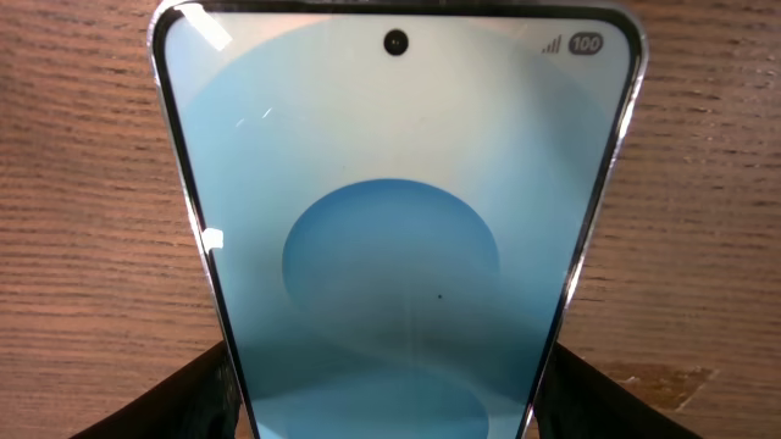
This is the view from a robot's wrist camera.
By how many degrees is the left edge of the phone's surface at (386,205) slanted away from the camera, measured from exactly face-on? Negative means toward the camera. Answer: 0
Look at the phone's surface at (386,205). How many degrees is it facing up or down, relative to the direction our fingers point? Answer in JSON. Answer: {"direction": "none", "degrees": 0}
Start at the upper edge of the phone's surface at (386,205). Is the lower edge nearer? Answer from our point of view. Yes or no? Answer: No
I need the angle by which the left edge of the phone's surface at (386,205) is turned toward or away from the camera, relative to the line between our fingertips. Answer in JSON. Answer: {"direction": "none", "degrees": 0}
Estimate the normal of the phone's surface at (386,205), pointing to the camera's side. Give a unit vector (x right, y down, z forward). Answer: [0.00, 0.44, -0.90]
